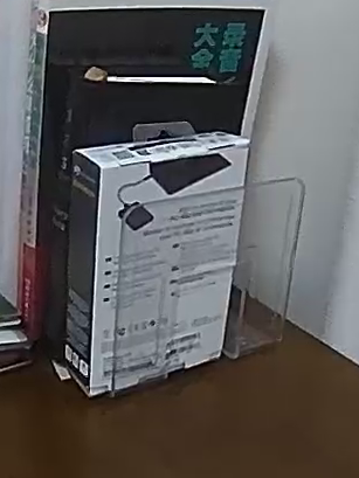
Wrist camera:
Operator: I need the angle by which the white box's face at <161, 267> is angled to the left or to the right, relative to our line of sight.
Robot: Right by 35 deg.
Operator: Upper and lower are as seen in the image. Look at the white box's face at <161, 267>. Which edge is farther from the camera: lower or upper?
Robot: Lower.
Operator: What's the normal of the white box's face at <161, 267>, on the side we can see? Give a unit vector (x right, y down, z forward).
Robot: [0.55, 0.35, -0.76]
